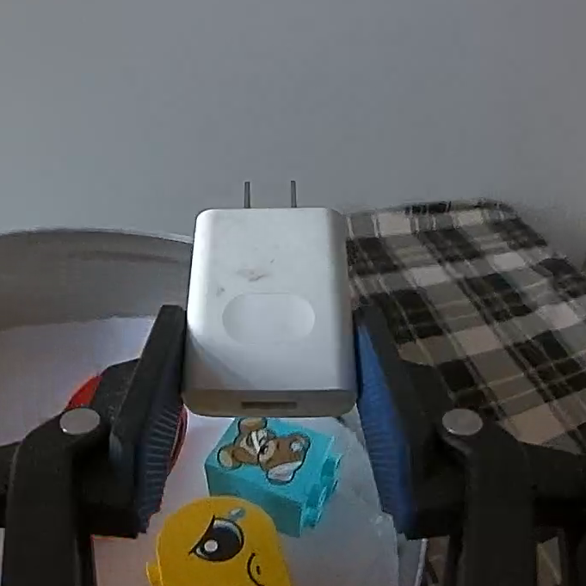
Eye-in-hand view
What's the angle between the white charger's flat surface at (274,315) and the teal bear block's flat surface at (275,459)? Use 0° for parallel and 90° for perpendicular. 29 degrees.
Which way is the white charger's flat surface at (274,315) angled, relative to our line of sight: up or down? Up.
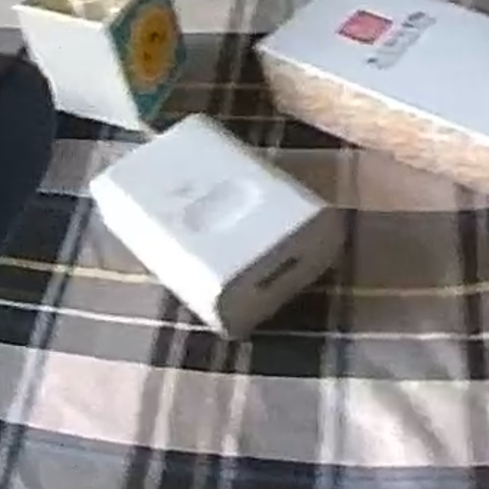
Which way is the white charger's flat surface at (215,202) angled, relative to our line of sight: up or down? Up.
